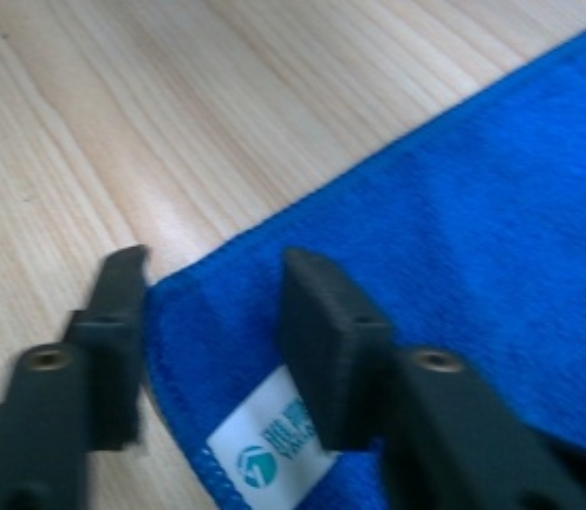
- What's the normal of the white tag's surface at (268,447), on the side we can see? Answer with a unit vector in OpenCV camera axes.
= (0.25, -0.40, -0.88)
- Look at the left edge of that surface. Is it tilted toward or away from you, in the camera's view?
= Toward.
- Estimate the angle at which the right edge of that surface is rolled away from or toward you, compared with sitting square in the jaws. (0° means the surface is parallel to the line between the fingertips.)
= Away by 1°.
